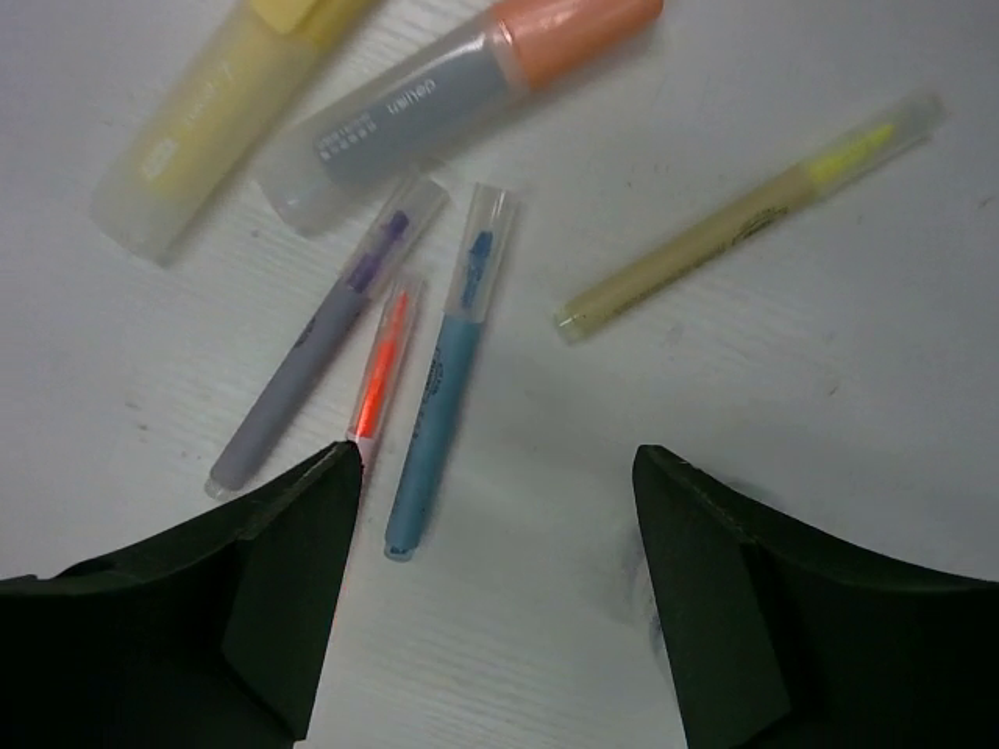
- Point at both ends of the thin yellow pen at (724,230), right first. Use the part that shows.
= (940,105) and (556,328)
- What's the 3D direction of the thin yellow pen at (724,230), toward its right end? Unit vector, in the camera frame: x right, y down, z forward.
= x=0.86, y=-0.50, z=-0.08
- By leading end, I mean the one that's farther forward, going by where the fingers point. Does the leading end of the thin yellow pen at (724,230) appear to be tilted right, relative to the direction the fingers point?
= yes
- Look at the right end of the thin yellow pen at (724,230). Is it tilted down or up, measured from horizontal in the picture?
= up
